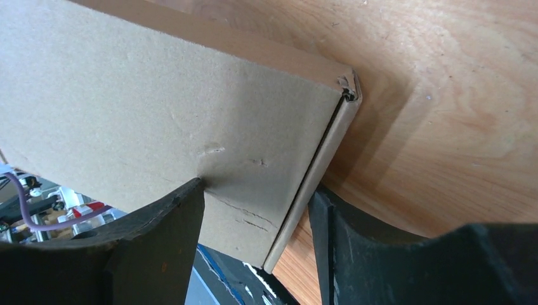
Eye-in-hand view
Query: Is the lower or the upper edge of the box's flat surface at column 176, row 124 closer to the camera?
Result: The upper edge
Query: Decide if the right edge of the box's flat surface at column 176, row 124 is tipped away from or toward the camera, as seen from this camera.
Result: Toward the camera
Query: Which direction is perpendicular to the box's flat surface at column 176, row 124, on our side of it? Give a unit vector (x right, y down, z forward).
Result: x=-0.24, y=0.49, z=-0.84
